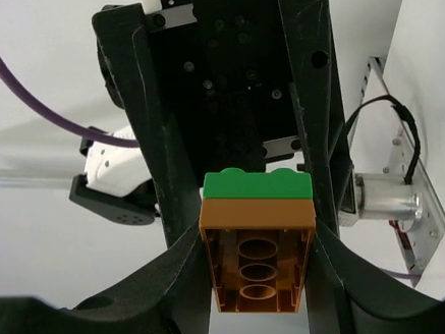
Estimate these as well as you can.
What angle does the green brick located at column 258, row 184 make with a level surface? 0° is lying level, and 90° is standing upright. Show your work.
Ends: right column 312, row 185; left column 204, row 184
Axis, left to right (right, down, forward): x=0.99, y=0.01, z=-0.11
Up: x=-1.00, y=-0.04, z=0.05
Result: 86 degrees
